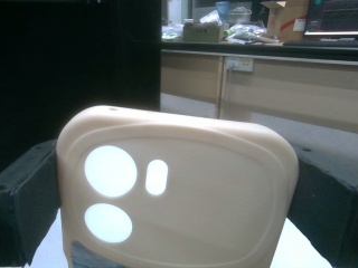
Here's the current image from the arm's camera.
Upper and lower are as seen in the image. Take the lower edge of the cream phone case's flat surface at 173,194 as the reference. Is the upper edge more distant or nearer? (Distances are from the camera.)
Nearer
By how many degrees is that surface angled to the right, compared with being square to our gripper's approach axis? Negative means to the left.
-8
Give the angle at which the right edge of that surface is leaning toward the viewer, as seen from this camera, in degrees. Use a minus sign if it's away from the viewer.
2
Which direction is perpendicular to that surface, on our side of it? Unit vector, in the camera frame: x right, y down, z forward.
x=0.00, y=0.22, z=-0.98
